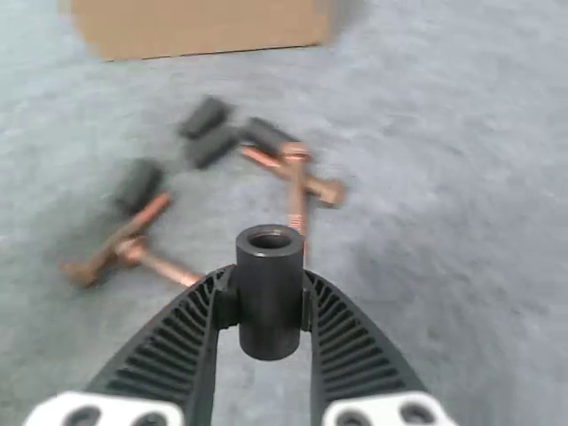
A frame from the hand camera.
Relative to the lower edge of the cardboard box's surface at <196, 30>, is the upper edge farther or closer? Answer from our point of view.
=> Closer.
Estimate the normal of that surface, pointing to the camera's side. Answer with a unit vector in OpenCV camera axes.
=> [0.11, 0.90, -0.43]
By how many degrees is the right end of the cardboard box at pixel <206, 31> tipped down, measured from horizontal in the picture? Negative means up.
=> -2
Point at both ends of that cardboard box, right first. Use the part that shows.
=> <327, 28> and <72, 36>
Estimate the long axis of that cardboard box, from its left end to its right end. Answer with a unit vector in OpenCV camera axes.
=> [0.99, -0.08, 0.09]
